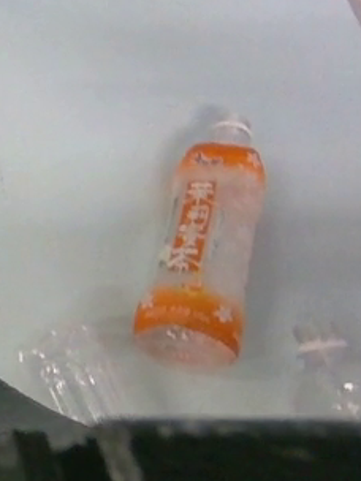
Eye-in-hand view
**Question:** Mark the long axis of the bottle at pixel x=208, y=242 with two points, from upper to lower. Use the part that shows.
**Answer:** x=229, y=117 and x=187, y=366

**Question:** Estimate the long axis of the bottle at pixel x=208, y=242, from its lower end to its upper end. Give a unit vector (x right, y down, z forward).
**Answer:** (0.15, -0.83, 0.54)

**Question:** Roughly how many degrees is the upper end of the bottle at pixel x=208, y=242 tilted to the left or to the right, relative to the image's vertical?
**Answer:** 10° to the right

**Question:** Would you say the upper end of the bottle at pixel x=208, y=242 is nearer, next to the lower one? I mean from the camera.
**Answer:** No

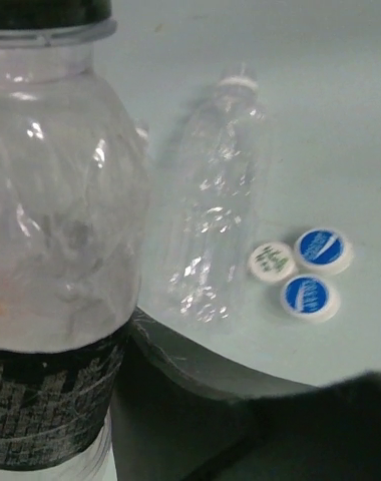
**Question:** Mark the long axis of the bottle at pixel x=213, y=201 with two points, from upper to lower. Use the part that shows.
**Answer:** x=236, y=64 and x=190, y=328

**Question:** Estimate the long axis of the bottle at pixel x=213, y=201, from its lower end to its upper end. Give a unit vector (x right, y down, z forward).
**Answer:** (0.16, -0.94, 0.29)

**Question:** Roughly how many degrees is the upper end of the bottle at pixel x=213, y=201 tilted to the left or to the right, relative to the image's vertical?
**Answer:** 10° to the right

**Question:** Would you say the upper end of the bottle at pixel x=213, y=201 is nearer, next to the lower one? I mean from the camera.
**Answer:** No

